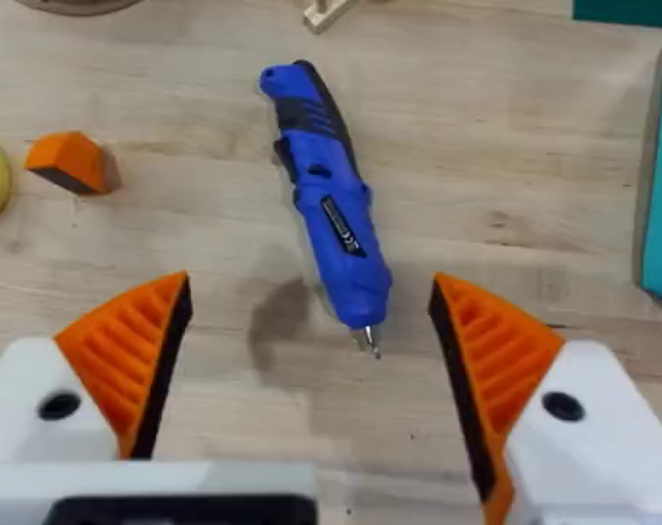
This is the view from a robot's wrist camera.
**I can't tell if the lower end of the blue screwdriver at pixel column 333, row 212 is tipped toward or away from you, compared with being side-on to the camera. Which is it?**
toward me

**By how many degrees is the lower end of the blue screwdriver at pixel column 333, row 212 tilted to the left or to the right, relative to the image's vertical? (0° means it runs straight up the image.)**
16 degrees to the right

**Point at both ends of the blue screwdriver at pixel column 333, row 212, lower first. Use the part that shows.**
column 376, row 358 and column 290, row 60

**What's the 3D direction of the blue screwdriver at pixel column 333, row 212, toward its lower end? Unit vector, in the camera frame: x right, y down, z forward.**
(0.27, 0.96, -0.11)

